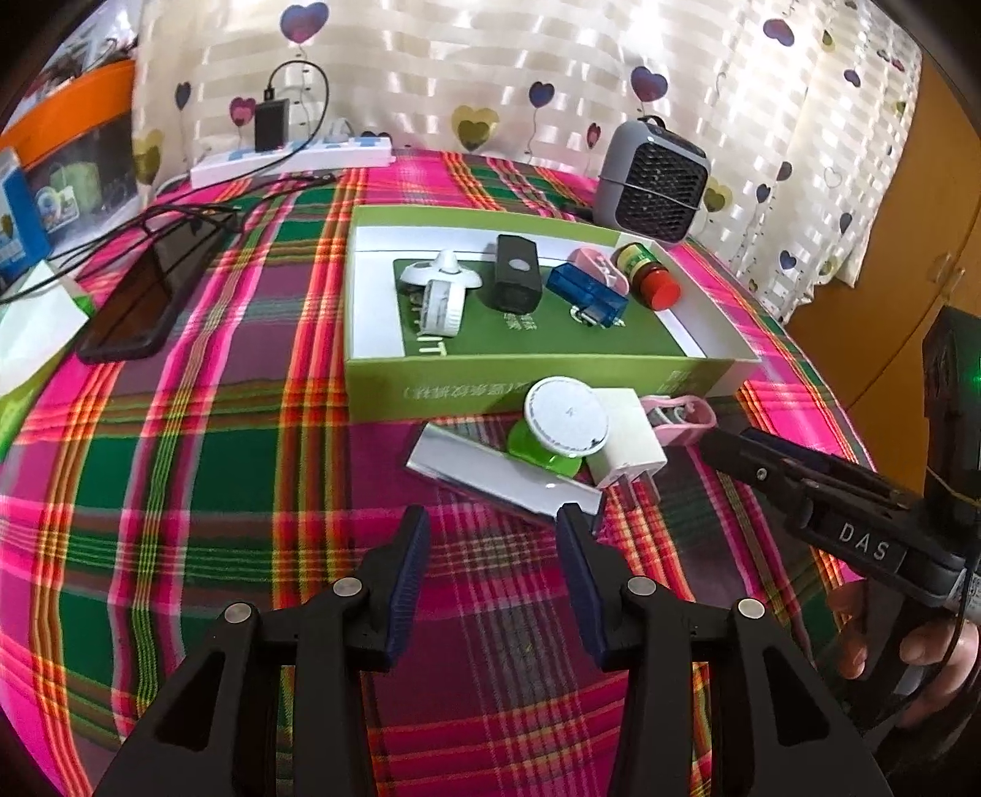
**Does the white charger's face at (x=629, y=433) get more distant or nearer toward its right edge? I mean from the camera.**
more distant

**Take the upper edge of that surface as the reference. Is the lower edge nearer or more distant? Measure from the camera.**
nearer

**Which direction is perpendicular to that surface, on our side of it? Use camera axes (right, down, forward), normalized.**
[0.27, -0.58, -0.77]

